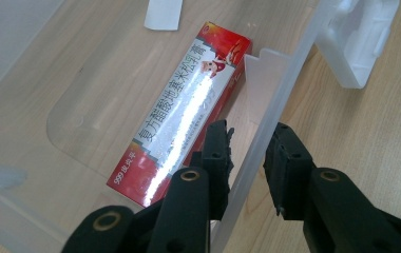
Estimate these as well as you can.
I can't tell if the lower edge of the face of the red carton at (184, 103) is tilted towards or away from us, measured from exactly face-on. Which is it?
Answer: towards us
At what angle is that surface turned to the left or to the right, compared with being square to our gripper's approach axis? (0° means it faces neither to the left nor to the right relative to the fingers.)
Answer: 6 deg to the left
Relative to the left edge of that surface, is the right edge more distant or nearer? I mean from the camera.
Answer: nearer
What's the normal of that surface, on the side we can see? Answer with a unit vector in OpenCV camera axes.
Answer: x=-0.19, y=-0.25, z=-0.95
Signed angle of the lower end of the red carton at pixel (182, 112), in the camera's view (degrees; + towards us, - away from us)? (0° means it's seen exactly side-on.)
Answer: 10
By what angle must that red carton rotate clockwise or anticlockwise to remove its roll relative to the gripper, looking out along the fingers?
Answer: turn it 31 deg anticlockwise
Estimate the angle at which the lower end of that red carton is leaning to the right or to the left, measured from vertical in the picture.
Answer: 31 deg to the left
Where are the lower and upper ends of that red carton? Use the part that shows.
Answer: (131, 200) and (232, 28)
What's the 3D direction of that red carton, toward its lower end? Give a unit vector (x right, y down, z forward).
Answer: x=-0.49, y=0.86, z=-0.13
